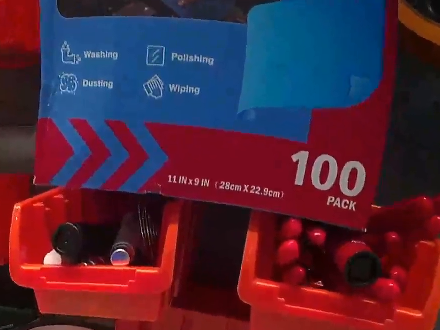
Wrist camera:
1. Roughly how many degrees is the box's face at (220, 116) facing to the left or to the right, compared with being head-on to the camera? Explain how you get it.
Normal (right, down, forward): (-0.08, 0.07, -0.99)
Result: left by 5 degrees
